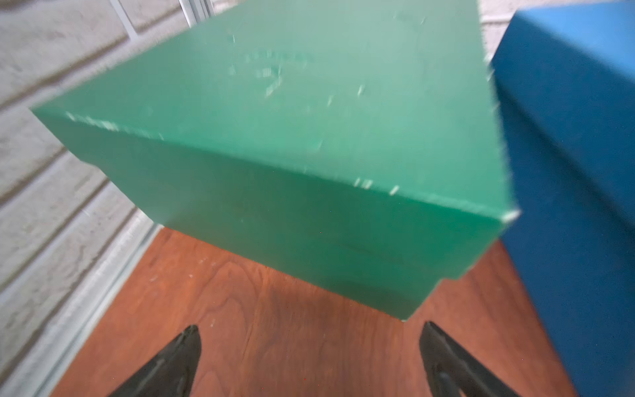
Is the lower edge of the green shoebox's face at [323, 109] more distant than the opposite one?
no

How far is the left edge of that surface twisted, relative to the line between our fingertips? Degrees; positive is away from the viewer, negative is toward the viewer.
5

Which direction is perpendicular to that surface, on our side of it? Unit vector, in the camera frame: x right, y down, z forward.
[-0.07, -0.63, -0.77]

